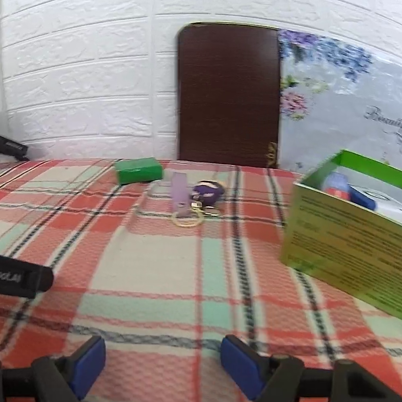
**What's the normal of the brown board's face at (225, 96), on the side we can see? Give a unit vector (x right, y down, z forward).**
[-0.14, 0.34, -0.93]

